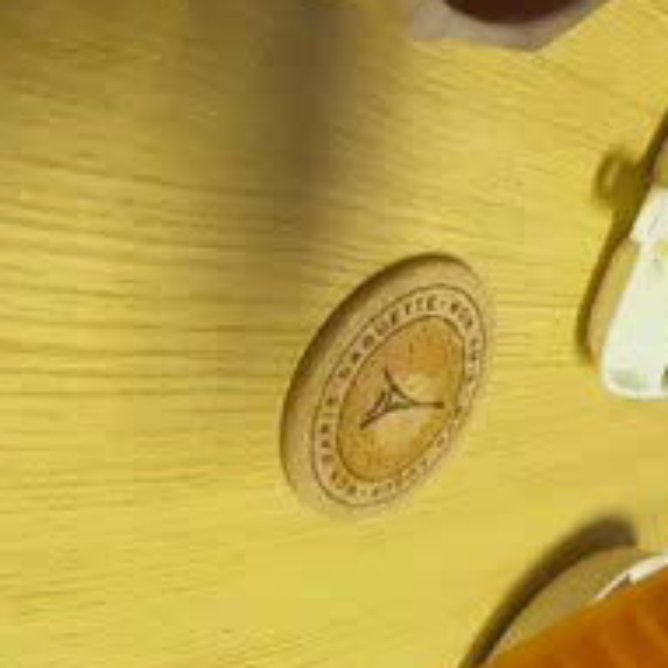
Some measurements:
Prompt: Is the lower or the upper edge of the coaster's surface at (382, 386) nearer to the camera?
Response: upper

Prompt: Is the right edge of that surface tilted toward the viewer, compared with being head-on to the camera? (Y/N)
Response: N

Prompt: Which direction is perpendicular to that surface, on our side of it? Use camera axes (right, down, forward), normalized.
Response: (0.69, 0.35, -0.64)

